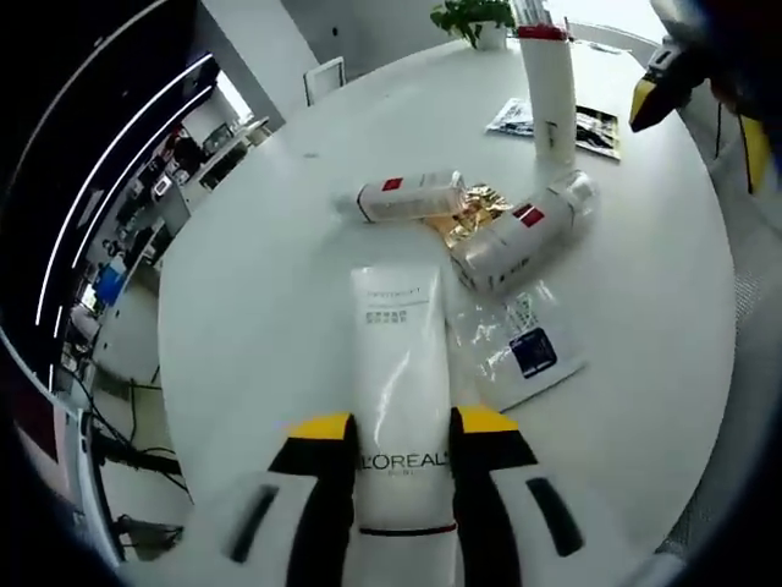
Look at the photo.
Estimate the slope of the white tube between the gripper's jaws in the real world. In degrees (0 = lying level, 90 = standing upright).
4 deg

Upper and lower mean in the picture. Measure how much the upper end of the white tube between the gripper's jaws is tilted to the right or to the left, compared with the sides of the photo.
3 deg left

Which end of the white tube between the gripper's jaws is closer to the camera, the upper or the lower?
Lower

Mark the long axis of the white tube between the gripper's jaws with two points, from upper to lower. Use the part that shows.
[396, 266] and [410, 534]

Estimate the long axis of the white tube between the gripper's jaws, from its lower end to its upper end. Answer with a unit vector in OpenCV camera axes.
(-0.03, -0.80, 0.60)

